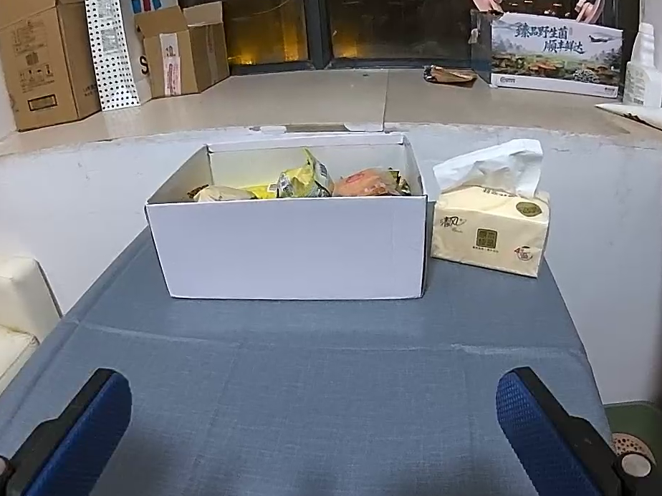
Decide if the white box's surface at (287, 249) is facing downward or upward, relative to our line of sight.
Down
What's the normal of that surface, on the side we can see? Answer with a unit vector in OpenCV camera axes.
x=-0.06, y=0.53, z=-0.84
